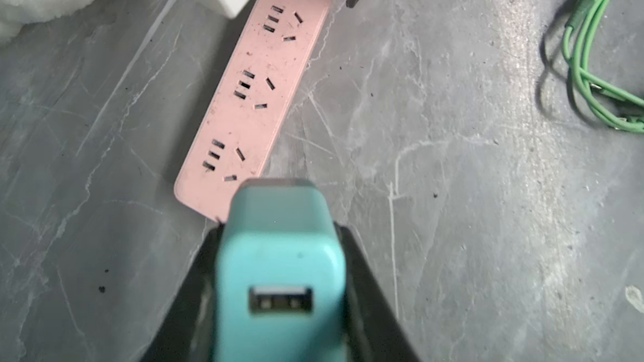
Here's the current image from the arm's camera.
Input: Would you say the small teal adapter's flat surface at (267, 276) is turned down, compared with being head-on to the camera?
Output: Yes
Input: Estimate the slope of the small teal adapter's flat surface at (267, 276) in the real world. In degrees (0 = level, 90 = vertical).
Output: 15°
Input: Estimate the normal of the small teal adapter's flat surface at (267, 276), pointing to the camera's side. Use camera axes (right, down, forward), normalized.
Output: x=0.12, y=0.32, z=-0.94
